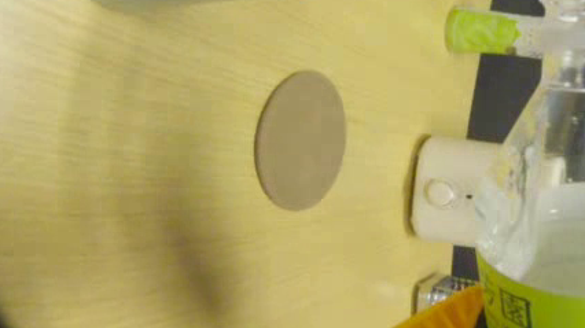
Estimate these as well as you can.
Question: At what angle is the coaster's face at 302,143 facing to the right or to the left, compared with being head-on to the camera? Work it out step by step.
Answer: Normal (right, down, forward): [0.82, 0.15, -0.56]
Result: To the right by 57 deg.

